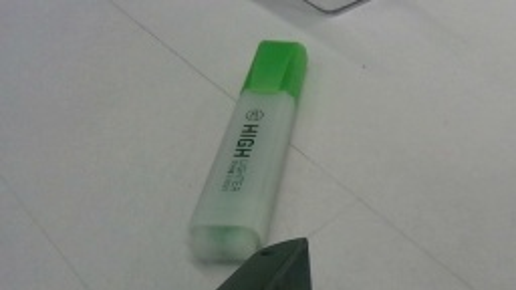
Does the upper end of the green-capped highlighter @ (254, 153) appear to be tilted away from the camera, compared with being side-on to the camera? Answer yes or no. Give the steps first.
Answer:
Ends: upper (291, 40); lower (218, 263)
Axis, lower to upper (right, down, forward): [0.24, -0.69, 0.68]
Result: Yes.
